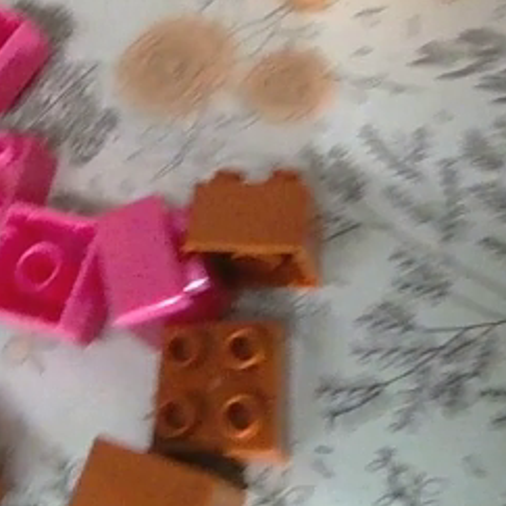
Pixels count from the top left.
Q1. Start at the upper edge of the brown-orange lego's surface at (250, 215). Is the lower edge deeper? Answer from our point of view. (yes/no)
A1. no

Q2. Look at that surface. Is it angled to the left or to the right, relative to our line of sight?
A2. left

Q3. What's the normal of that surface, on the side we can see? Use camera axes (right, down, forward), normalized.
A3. x=-0.22, y=-0.37, z=-0.90

